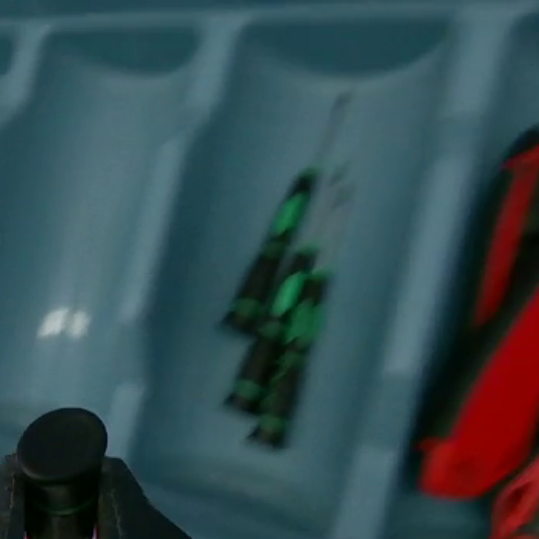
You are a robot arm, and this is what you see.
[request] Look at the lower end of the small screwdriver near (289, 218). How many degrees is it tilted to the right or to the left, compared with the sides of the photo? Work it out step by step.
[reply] Ends: lower (234, 328); upper (351, 91)
Result: Left by 26 deg
